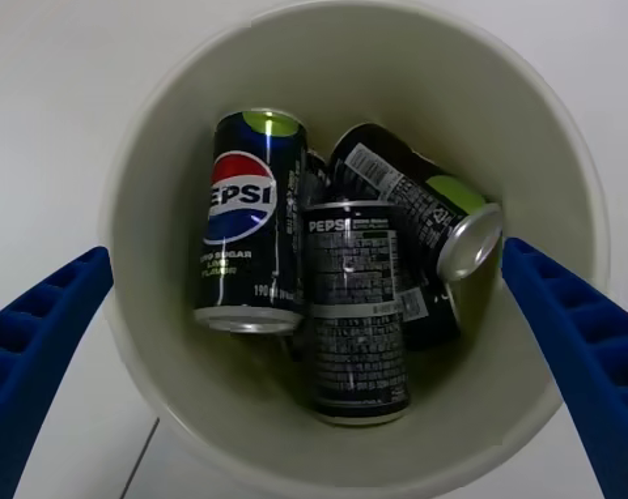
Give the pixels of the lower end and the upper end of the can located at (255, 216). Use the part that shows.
(246, 333) and (262, 108)
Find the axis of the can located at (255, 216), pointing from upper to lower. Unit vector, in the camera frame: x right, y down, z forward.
[-0.02, 0.97, -0.22]
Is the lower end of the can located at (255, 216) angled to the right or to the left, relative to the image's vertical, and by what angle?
4 degrees to the left
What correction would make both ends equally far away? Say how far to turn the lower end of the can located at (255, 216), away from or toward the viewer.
turn it 17 degrees away from the viewer
